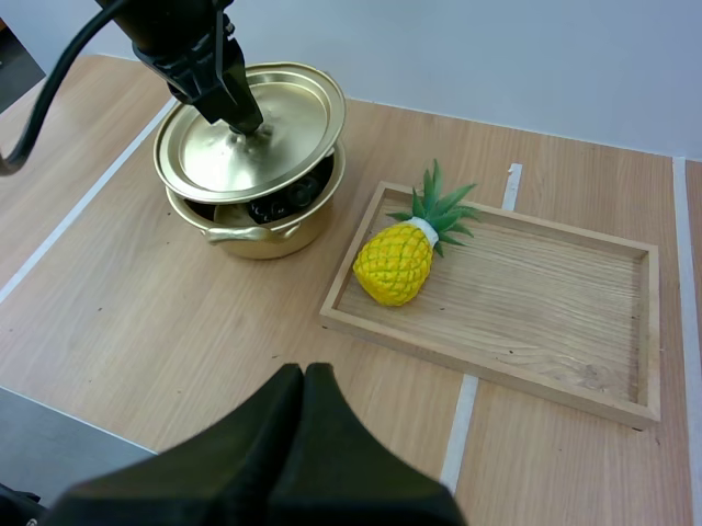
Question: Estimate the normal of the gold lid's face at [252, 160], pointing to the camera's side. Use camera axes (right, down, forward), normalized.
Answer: x=-0.12, y=-0.51, z=-0.85

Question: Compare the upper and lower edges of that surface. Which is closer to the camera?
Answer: lower

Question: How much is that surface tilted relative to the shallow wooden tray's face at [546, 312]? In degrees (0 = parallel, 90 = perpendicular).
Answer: 4 deg

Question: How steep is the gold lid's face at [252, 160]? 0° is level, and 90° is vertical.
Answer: 4 deg

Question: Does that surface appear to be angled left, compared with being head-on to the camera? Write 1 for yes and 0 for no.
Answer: 1

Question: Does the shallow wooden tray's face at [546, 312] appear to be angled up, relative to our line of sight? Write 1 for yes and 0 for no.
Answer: 1

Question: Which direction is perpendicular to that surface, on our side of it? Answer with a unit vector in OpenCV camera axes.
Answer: x=-0.07, y=-0.54, z=-0.84

